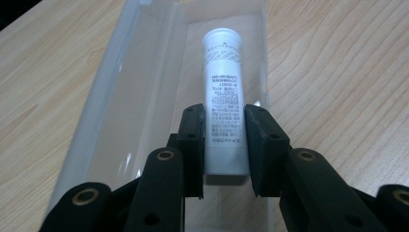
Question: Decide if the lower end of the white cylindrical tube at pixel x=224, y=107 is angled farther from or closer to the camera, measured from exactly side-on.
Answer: Closer to the camera.

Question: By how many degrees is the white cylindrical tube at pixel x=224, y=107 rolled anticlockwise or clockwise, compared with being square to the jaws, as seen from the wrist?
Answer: 0°.

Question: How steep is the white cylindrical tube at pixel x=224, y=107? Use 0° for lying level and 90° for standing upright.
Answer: 4°.

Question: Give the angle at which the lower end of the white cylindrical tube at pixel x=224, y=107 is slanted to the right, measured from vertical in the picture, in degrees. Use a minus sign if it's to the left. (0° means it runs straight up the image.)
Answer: 2

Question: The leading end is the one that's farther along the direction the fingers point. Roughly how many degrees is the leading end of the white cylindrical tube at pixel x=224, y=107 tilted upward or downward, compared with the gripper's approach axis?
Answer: 50° upward.

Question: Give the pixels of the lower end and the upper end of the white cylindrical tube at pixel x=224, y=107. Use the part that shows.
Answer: x=227, y=185 and x=221, y=28

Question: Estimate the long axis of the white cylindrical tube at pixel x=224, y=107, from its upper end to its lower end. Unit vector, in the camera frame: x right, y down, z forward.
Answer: (0.00, 0.92, -0.39)

